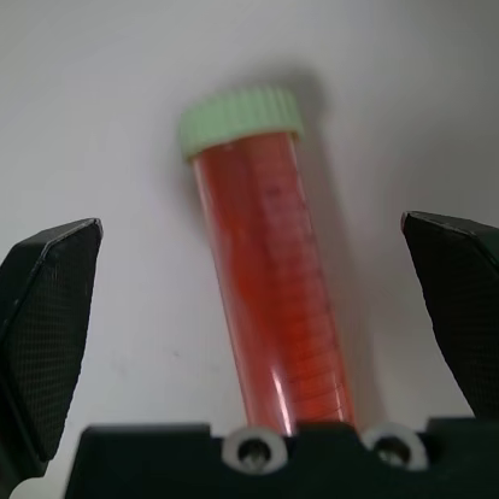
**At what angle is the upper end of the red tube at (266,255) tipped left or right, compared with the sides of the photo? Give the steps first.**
Ends: upper (231,91); lower (304,431)
Result: left by 12 degrees

